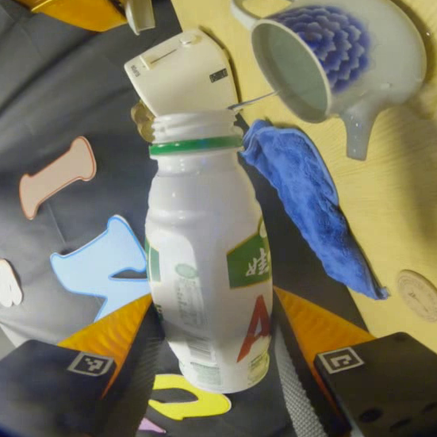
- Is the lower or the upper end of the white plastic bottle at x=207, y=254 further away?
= lower
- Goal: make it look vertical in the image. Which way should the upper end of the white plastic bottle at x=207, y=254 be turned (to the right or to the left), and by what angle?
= turn it right by 8°
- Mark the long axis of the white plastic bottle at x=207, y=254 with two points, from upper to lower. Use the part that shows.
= x=189, y=112 and x=228, y=392
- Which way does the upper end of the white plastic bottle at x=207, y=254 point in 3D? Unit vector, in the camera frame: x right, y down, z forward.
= [-0.10, -0.98, -0.20]
